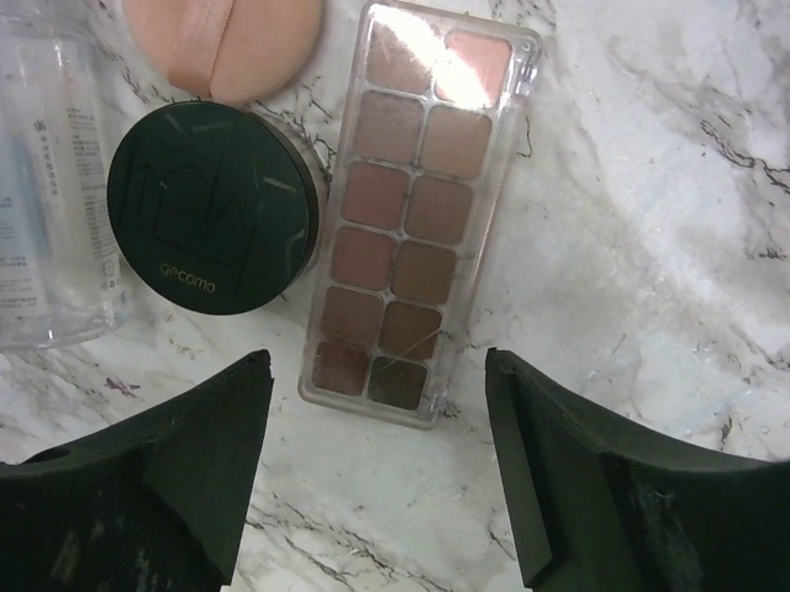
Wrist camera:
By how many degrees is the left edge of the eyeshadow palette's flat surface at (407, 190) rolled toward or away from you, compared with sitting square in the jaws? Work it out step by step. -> Normal (right, down, forward): [-0.11, 0.25, -0.96]
Line between the fingertips: [1.00, -0.02, -0.02]
Result: Away by 5 degrees.
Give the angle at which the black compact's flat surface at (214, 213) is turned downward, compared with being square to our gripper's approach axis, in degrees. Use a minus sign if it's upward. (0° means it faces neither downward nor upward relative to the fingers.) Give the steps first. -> Normal (right, down, forward): [-0.11, 0.29, -0.95]
Fingers: [0.00, -0.76, 0.65]
Result: -32
